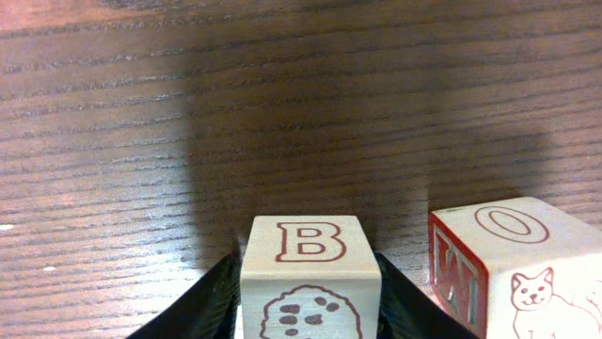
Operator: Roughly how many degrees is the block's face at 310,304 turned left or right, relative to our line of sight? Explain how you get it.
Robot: Normal (right, down, forward): [0.05, 0.26, -0.96]
Result: 6 deg right
